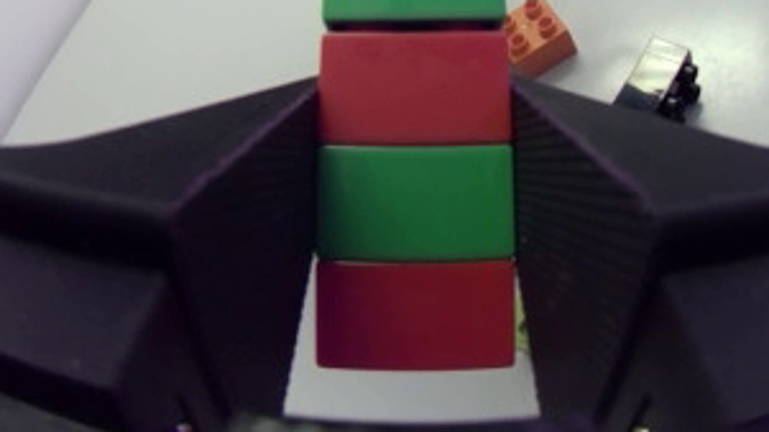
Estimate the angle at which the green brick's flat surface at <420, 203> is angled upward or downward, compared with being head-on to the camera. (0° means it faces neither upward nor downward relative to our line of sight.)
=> 4 degrees downward
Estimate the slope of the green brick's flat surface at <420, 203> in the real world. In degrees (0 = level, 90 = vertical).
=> 38 degrees
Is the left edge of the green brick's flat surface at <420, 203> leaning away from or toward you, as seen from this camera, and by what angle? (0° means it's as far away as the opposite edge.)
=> 0 degrees
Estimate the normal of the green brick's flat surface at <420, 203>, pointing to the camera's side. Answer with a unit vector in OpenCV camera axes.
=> x=-0.05, y=0.09, z=-0.99
